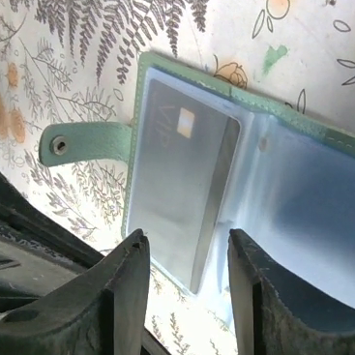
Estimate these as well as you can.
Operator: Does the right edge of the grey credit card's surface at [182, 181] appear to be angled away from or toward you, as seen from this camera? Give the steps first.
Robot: Normal (right, down, forward): x=-0.74, y=0.16, z=-0.65
Result: Toward me
